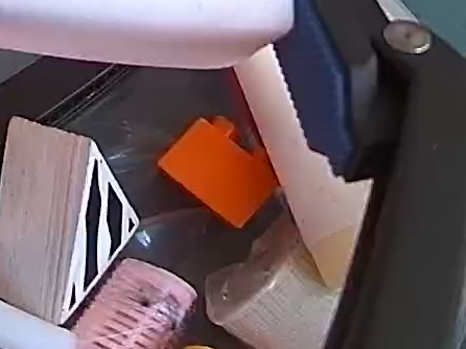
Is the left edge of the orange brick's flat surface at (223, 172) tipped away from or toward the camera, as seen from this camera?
toward

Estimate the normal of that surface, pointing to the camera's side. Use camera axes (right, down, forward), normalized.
(0.24, -0.07, -0.97)

